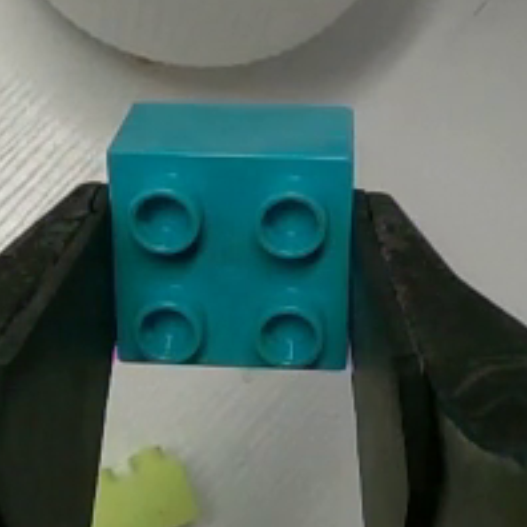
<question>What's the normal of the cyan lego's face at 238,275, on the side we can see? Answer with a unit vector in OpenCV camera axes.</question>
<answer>(-0.07, 0.39, -0.92)</answer>
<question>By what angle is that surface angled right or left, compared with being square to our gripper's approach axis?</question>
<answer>3 deg left</answer>
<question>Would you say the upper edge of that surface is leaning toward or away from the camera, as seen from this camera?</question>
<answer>toward</answer>
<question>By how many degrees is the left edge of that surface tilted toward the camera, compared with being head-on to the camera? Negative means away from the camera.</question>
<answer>-6</answer>
